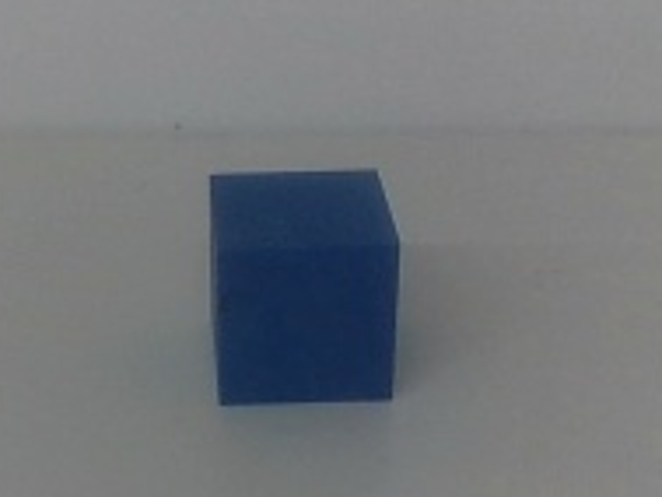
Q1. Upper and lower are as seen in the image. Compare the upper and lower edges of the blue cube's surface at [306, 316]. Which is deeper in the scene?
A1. the lower edge

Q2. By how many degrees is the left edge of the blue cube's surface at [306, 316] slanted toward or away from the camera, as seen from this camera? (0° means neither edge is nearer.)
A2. toward the camera by 3 degrees

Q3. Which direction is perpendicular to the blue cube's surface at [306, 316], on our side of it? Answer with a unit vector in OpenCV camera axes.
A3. x=0.05, y=0.58, z=-0.81

